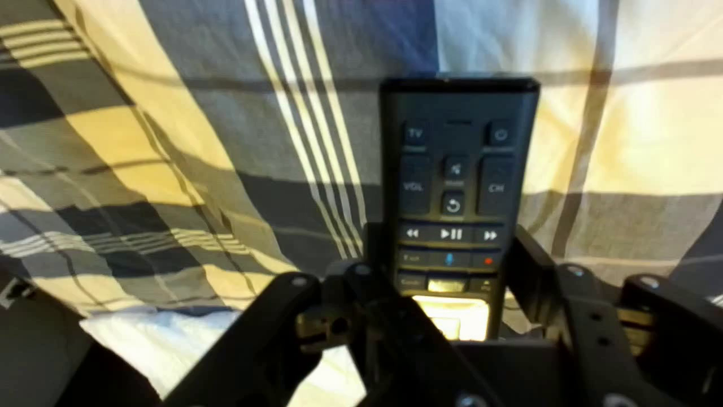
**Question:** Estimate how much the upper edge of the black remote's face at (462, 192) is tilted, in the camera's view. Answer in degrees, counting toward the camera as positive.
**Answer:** 21

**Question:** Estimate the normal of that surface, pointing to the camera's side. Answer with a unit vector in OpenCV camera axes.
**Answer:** [-0.09, 0.38, -0.92]

